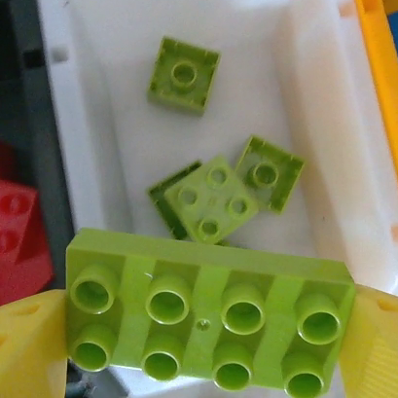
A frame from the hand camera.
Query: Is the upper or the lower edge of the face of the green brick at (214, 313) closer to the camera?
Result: Upper.
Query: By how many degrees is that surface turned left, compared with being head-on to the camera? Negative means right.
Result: 0
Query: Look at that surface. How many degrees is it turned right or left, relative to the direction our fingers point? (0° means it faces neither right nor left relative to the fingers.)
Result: Left by 2 degrees.
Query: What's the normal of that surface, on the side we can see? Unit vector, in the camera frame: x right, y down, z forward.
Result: [-0.04, 0.33, -0.94]
